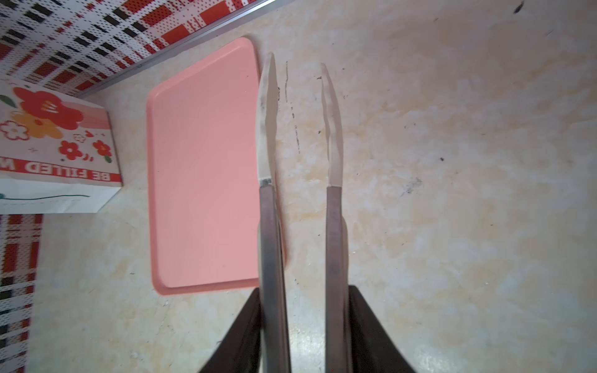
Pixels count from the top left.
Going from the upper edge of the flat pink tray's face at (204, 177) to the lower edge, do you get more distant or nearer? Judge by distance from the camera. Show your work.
Normal (right, down, forward): [-0.38, -0.10, -0.92]
Result: Nearer.
